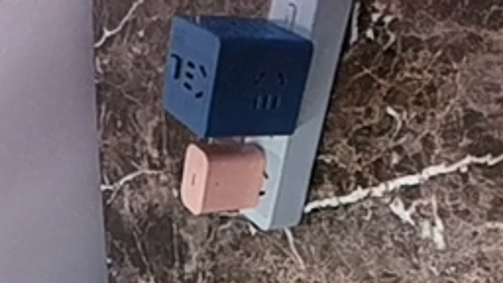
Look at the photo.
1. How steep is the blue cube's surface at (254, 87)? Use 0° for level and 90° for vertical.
89°
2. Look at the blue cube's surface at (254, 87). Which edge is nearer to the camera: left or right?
Left
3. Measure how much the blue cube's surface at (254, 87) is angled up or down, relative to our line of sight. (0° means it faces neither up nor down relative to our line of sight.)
Down by 20°
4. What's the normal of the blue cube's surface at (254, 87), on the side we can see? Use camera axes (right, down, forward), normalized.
[0.50, 0.36, -0.79]
